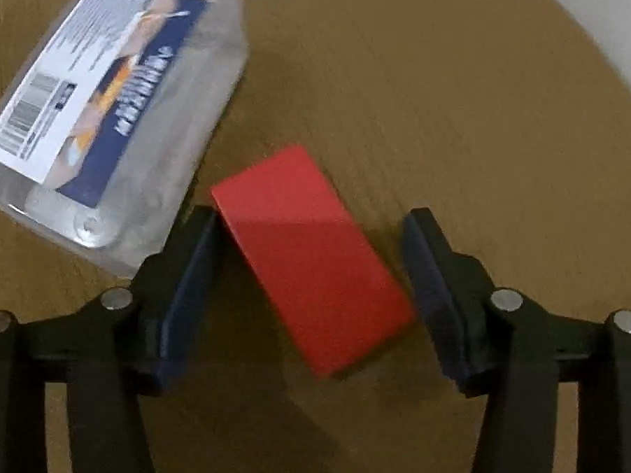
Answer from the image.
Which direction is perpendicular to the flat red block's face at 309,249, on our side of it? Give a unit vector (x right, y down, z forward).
x=0.06, y=-0.26, z=-0.96

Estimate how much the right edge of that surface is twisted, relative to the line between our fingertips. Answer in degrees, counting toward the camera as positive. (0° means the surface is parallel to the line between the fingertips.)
-3

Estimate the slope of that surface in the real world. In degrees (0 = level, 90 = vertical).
2°

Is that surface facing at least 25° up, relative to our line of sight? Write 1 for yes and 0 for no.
0

